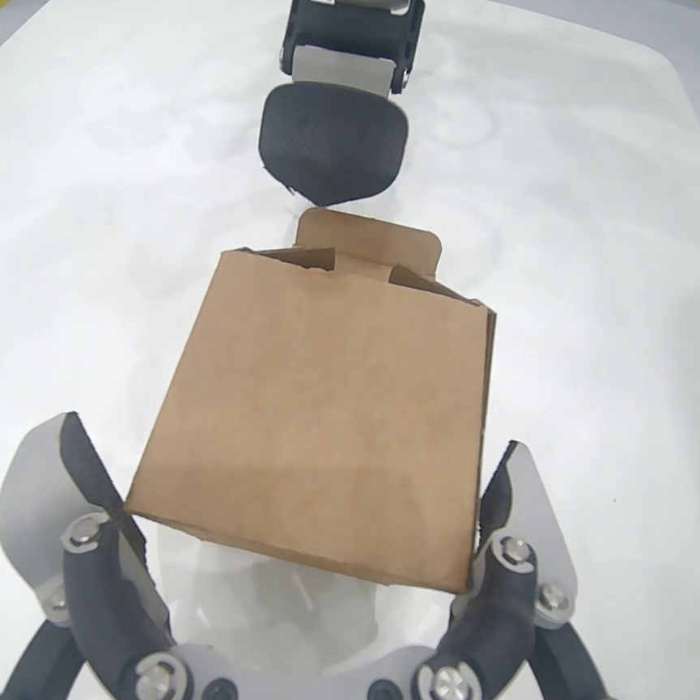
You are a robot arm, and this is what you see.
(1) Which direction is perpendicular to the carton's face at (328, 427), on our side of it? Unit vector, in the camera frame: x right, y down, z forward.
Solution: (0.13, -0.52, -0.84)
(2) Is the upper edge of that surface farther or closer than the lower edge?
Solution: farther
